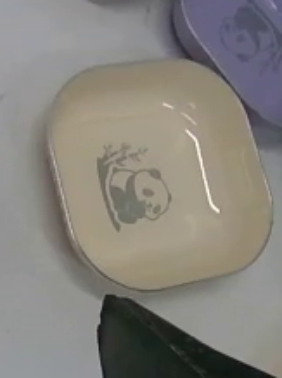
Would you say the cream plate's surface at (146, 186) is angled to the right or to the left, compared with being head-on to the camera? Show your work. Normal (right, down, forward): (0.49, -0.25, -0.84)
Result: right
